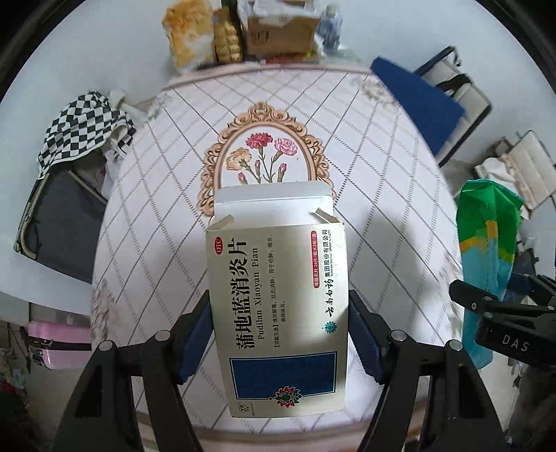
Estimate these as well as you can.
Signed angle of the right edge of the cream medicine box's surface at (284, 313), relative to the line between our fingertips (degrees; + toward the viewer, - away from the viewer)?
2
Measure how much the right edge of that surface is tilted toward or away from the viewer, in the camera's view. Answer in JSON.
{"direction": "none", "degrees": 0}
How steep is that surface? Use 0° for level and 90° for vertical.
16 deg
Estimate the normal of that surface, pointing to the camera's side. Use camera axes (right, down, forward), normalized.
(-0.03, -0.13, -0.99)
